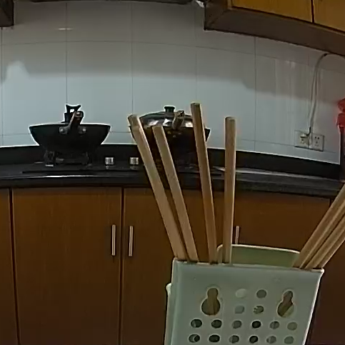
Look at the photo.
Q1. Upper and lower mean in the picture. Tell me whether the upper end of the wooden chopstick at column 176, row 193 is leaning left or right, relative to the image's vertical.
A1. left

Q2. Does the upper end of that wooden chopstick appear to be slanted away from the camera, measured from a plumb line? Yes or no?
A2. no

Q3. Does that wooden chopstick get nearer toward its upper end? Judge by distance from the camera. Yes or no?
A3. yes

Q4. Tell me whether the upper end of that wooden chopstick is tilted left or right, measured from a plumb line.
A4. left

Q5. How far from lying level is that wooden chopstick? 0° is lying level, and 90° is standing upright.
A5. 62 degrees

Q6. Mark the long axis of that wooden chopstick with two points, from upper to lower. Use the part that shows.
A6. column 157, row 125 and column 194, row 262

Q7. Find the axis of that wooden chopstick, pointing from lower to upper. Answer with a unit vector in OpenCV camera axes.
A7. [-0.22, -0.87, -0.44]

